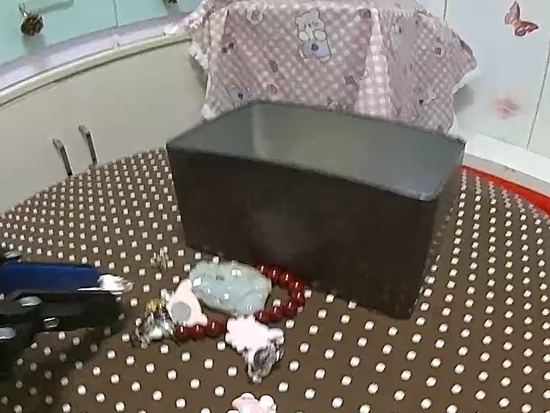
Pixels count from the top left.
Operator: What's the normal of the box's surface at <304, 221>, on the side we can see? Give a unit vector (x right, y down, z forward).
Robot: x=-0.50, y=0.44, z=-0.75
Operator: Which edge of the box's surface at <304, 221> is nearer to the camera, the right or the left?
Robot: Right
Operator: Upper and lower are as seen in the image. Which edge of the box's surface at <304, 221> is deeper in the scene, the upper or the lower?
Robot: Lower
